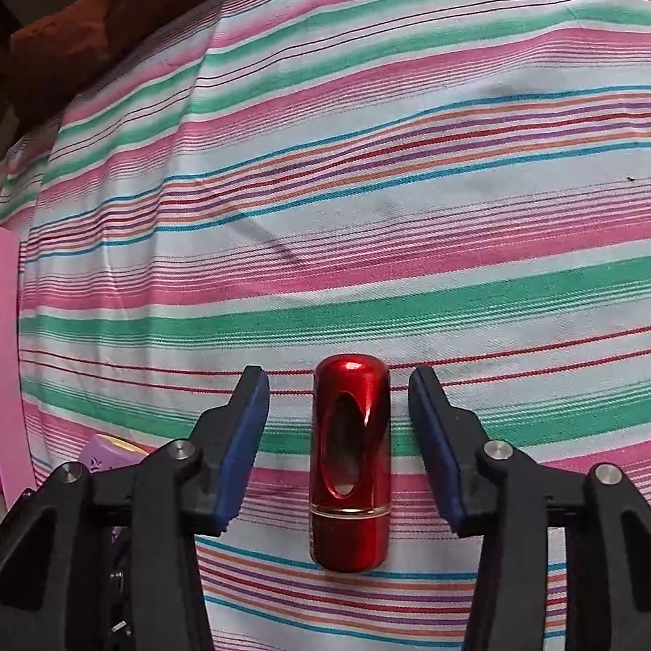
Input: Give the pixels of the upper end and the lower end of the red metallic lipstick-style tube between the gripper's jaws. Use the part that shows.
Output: [351, 354] and [348, 573]
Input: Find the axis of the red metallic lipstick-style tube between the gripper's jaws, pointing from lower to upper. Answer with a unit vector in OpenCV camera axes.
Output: (0.02, -0.97, 0.26)
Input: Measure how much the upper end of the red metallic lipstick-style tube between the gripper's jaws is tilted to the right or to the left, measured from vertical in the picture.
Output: right by 1°
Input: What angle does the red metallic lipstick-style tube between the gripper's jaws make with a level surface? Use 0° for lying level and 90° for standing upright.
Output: 6°
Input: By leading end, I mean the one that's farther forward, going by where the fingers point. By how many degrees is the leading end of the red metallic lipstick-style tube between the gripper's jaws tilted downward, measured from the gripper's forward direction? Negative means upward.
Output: -52
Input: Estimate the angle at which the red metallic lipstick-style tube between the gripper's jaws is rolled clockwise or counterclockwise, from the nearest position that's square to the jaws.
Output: CW by 1°
